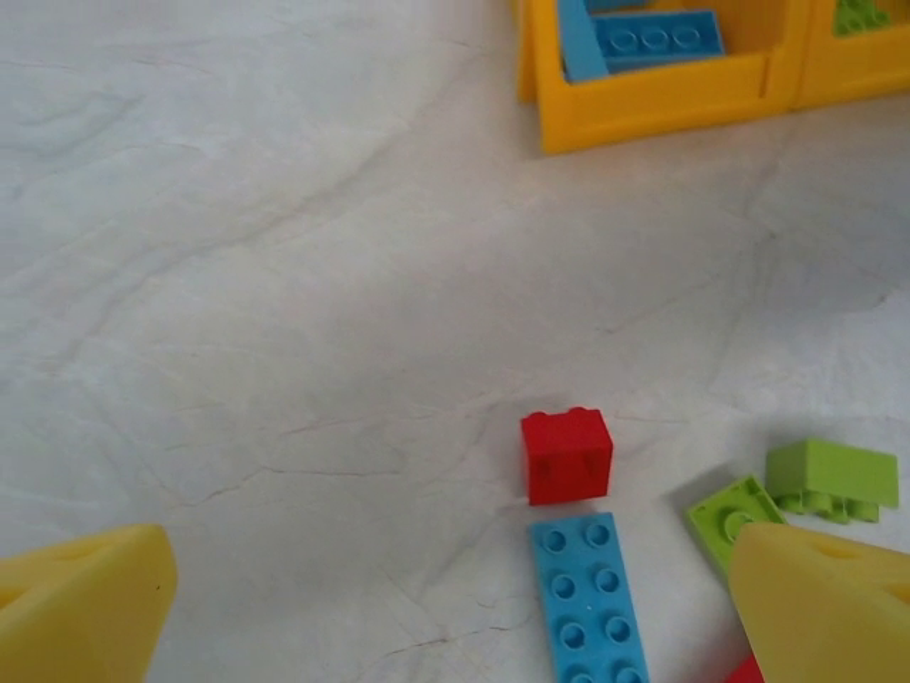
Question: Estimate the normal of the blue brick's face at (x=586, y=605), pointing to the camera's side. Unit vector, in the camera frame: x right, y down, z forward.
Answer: [-0.02, -0.37, -0.93]

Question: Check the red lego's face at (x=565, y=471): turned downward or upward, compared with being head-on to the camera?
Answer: Down

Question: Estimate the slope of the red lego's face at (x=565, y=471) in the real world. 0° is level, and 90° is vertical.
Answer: 58 degrees

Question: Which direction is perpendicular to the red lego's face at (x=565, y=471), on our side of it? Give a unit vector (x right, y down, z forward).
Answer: [0.07, 0.60, -0.80]

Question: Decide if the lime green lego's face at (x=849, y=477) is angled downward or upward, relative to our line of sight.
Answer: Up

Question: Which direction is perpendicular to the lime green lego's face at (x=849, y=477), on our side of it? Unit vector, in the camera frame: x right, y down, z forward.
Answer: [-0.04, -0.39, -0.92]

